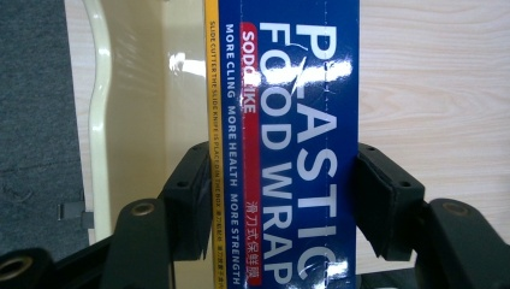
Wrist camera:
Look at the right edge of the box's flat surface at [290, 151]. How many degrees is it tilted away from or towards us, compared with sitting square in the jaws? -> Away by 6 degrees
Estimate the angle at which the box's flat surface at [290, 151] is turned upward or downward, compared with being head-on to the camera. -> Down by 5 degrees
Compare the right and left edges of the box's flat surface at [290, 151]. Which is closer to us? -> Left
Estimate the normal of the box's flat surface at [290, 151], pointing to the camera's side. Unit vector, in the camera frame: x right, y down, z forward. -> [0.10, 0.06, -0.99]
